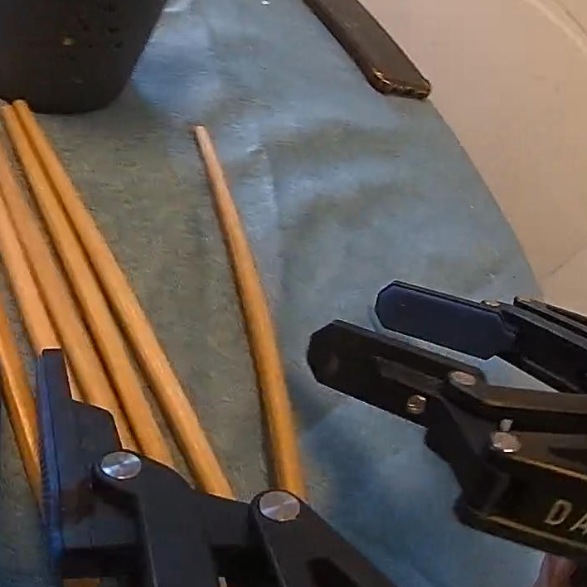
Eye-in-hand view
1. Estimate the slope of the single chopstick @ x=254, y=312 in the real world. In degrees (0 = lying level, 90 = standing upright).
1°.
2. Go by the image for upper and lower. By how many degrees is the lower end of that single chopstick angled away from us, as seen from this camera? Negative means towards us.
-24
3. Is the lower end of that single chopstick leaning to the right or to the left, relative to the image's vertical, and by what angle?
To the right by 14°.
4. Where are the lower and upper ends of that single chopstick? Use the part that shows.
x=290, y=502 and x=198, y=125
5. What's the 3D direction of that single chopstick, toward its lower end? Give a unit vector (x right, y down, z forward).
[0.28, 0.89, -0.37]
